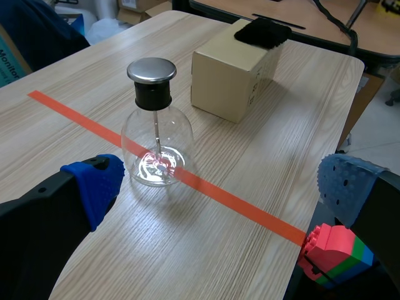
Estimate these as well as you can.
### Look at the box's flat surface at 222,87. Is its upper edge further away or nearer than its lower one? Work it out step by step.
Normal (right, down, forward): [-0.48, 0.63, -0.61]
Result: nearer

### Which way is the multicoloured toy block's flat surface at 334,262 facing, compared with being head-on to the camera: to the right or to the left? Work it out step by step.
Normal (right, down, forward): [-0.54, 0.53, -0.65]
Result: to the left

